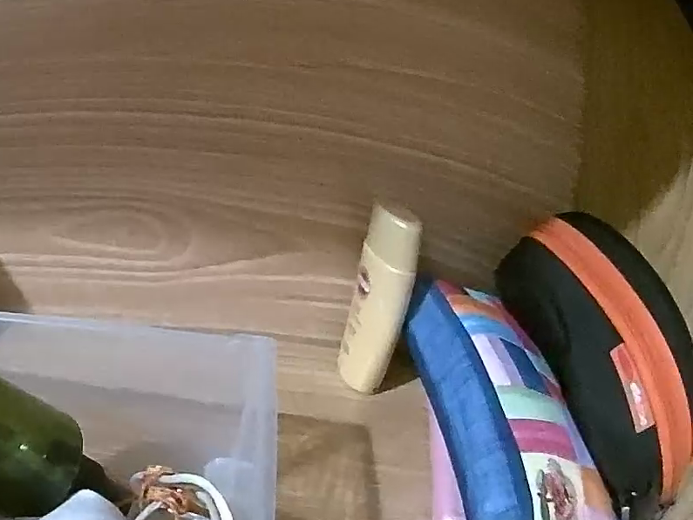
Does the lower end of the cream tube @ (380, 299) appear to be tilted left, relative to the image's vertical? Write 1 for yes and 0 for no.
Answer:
1
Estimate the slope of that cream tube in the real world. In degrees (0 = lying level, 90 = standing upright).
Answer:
88 degrees
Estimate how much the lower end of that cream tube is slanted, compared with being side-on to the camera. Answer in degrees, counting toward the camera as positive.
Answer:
-27
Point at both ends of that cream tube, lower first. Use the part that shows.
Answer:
(353, 389) and (399, 208)
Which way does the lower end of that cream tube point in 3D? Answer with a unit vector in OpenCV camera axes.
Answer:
(-0.22, 0.89, 0.39)
